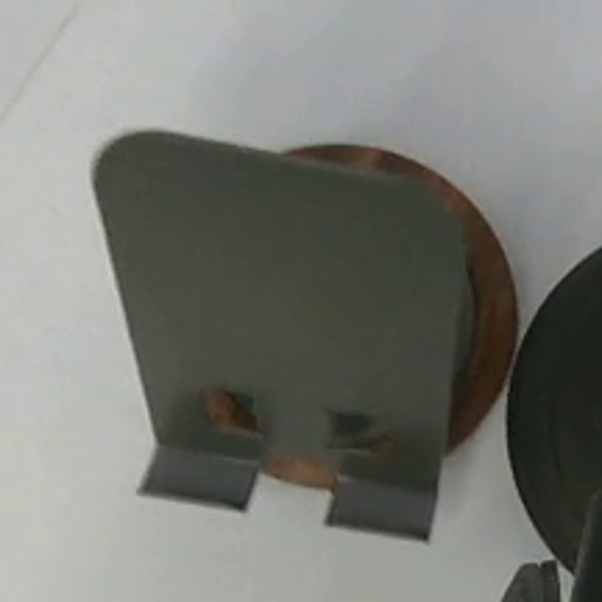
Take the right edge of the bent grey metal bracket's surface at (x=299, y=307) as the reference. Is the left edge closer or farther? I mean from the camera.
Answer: farther
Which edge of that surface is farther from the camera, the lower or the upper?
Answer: lower
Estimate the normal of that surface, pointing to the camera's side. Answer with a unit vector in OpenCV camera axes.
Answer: [-0.27, 0.71, -0.65]
